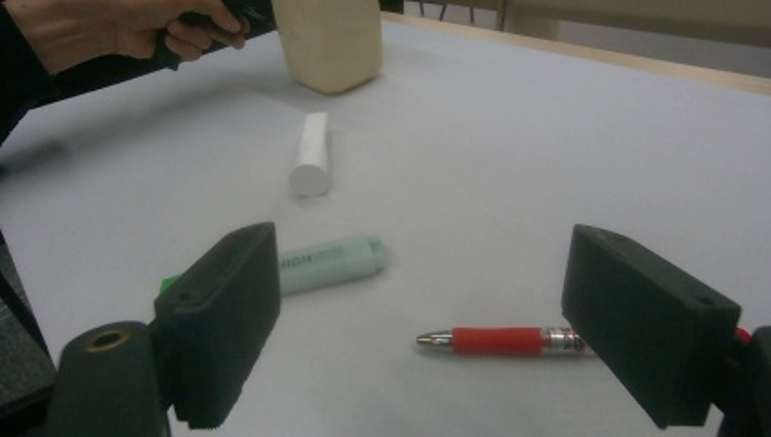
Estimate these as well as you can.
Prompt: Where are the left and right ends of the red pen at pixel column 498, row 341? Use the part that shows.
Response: column 417, row 340 and column 588, row 342

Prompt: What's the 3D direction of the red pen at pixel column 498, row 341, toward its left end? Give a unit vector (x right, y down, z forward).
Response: (-0.99, 0.02, 0.11)

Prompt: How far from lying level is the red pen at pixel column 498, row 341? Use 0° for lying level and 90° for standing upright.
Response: 1°

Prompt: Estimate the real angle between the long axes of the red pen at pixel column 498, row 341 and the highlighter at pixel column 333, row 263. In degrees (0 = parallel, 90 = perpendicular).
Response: 17°

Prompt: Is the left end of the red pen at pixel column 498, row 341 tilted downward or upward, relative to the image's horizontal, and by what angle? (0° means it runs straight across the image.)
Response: 1° up

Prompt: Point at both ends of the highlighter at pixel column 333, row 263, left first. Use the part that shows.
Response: column 277, row 275 and column 387, row 252

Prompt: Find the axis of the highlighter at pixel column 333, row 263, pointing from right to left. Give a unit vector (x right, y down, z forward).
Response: (-0.97, 0.20, -0.12)

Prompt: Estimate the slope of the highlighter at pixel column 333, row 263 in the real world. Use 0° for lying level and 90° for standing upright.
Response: 0°

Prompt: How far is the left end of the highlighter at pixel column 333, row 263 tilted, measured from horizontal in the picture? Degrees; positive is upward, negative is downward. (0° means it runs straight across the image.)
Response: -12

